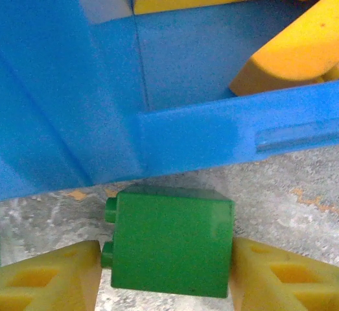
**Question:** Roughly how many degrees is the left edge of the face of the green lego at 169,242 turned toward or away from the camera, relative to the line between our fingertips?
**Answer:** 0 degrees

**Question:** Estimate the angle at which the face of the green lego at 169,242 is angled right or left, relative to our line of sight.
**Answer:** 1 degree right

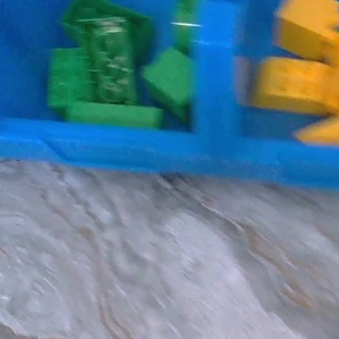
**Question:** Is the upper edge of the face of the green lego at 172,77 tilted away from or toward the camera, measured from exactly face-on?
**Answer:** away

